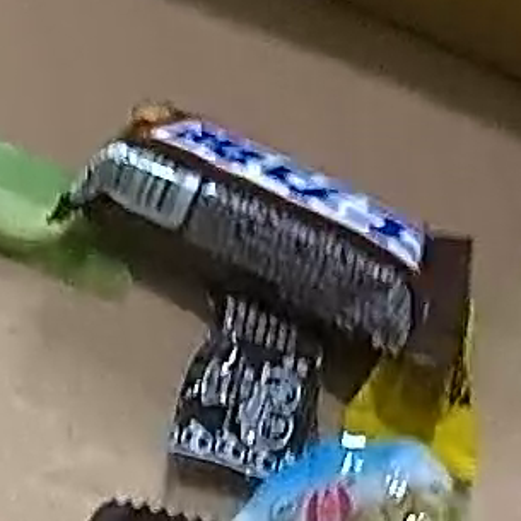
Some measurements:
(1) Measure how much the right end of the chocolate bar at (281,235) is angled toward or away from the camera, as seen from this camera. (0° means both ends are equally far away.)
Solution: Away by 3 degrees
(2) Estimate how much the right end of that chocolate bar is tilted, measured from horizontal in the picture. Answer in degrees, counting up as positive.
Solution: -27
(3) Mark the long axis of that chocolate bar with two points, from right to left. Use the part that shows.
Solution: (470,335) and (89,143)
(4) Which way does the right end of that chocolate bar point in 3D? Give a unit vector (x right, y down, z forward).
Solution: (0.89, 0.45, 0.05)
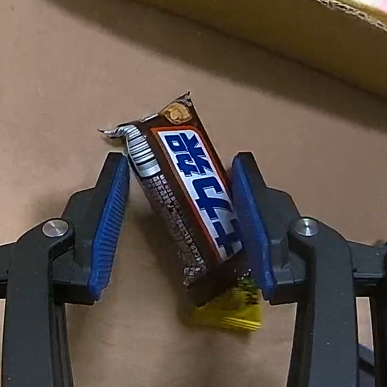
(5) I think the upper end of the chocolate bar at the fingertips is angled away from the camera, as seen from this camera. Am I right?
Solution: No
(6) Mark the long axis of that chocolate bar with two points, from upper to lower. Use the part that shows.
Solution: (153,105) and (231,294)
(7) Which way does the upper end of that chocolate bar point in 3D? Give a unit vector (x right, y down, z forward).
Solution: (-0.36, -0.91, -0.19)
